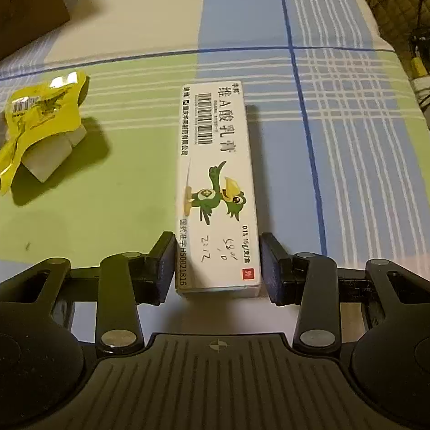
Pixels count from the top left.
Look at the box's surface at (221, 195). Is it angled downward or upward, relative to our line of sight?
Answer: up
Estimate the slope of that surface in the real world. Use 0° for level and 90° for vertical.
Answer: 3°
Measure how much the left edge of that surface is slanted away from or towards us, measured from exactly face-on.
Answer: 4° away
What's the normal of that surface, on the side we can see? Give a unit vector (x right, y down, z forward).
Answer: [-0.07, -0.40, -0.91]
